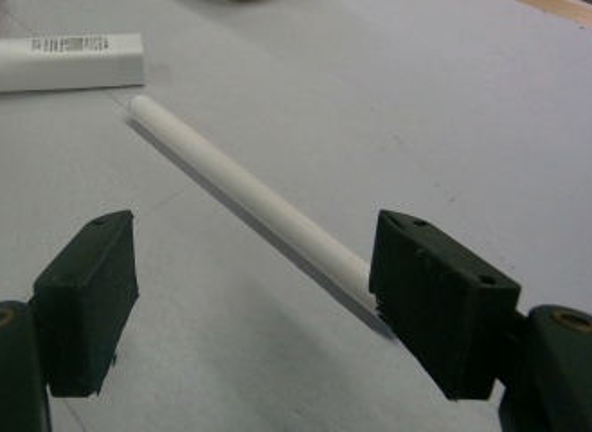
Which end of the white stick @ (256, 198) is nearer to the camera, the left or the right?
Right
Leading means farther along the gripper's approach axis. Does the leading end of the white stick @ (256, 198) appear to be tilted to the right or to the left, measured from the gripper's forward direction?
Left
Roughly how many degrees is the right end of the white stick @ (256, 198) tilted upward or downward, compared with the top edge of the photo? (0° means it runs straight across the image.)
38 deg down
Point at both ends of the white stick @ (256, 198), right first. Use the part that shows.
(386, 301) and (131, 100)
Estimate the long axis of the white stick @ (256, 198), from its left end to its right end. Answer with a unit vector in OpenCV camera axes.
(0.76, 0.60, -0.25)
